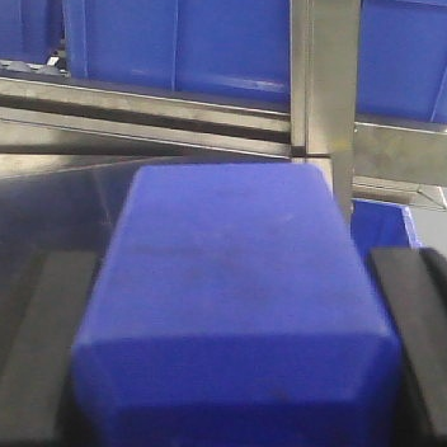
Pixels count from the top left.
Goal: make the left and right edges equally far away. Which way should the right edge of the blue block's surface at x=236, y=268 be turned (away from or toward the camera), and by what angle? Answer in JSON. {"turn": "away", "degrees": 3}
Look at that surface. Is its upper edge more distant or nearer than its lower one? more distant
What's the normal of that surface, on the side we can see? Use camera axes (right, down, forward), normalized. x=-0.04, y=-0.86, z=-0.50
